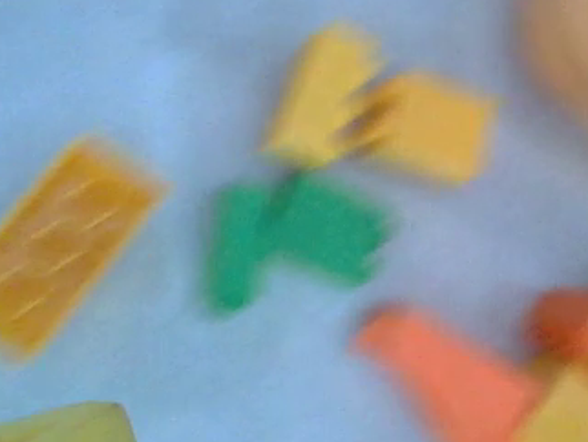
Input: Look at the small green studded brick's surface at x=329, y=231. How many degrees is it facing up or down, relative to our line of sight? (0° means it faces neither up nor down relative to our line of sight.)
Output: up by 1 degree
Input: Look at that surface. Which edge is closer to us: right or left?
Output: left
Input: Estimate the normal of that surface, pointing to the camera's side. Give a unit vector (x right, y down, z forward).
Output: (0.22, -0.03, -0.98)
